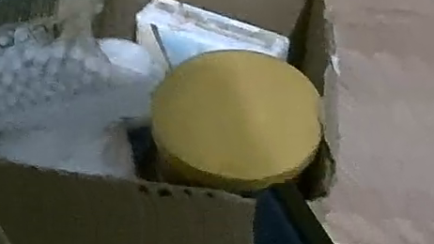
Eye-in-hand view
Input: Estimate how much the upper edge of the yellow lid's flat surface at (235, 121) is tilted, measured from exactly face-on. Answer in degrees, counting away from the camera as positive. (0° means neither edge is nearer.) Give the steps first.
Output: Normal (right, down, forward): (0.05, -0.65, -0.76)
Result: 40
